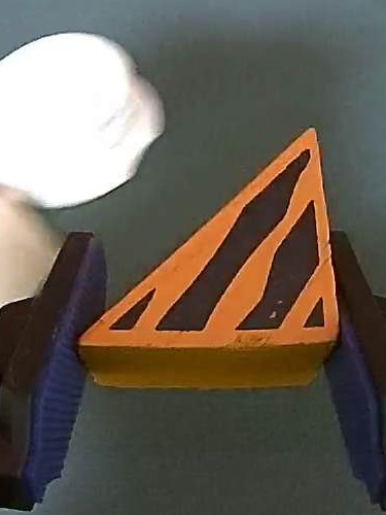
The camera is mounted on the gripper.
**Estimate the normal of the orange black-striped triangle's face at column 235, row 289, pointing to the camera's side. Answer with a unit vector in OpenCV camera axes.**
(-0.05, -0.53, -0.85)

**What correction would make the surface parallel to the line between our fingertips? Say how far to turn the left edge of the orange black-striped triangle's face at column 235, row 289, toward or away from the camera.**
Turn it toward the camera by 2 degrees.

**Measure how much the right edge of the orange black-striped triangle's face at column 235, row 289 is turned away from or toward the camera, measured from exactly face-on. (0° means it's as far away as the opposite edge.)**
0 degrees.

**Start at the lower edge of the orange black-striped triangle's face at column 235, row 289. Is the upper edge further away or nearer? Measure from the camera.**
Further away.

